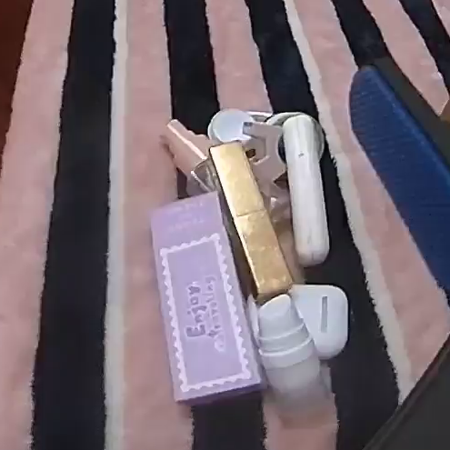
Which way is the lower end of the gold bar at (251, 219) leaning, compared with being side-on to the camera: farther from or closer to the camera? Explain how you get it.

Ends: lower (279, 295); upper (222, 142)
Axis, upper to lower (right, down, forward): x=0.31, y=0.90, z=-0.31
Result: Closer

